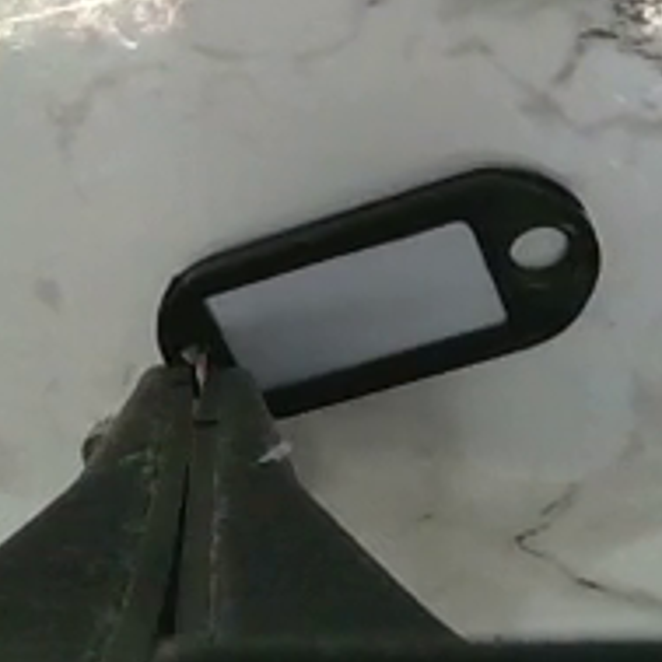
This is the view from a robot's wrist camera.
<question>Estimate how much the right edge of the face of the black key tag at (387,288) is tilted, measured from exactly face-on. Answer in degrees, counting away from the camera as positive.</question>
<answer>-3</answer>
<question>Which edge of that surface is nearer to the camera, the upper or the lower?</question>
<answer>The upper edge</answer>
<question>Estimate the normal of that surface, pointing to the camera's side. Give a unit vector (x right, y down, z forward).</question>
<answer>x=-0.08, y=0.49, z=-0.87</answer>
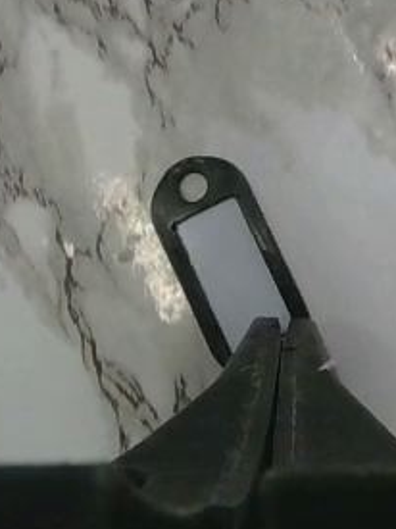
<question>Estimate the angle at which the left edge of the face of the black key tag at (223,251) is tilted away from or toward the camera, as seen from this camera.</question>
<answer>14 degrees away from the camera</answer>
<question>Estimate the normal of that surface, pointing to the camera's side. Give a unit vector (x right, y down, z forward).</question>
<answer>x=-0.28, y=0.00, z=-0.96</answer>
